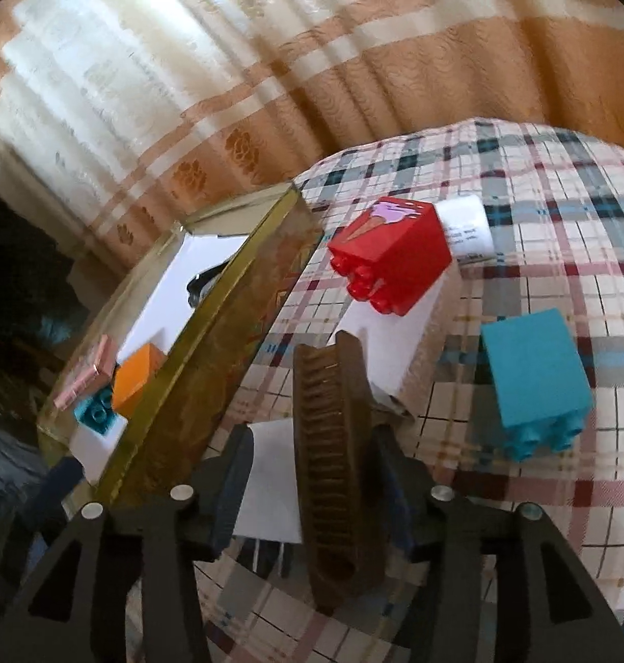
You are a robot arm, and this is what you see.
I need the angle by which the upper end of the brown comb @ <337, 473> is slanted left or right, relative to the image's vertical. 5° left
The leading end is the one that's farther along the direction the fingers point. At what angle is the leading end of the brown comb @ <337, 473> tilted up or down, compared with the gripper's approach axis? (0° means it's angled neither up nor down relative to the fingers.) 50° up
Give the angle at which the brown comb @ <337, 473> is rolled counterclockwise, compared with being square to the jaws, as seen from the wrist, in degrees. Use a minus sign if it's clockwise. 6
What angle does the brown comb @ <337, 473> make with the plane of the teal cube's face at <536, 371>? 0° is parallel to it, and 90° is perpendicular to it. 13°
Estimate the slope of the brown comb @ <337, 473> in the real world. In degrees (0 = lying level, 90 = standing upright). 14°
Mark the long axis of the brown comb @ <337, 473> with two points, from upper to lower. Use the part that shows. <323, 333> and <349, 611>
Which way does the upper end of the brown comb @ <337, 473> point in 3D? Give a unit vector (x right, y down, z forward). x=-0.08, y=-0.87, z=0.48
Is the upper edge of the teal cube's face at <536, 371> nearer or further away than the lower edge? Further away
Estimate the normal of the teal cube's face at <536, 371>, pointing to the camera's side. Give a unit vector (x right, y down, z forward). x=-0.50, y=-0.57, z=-0.65
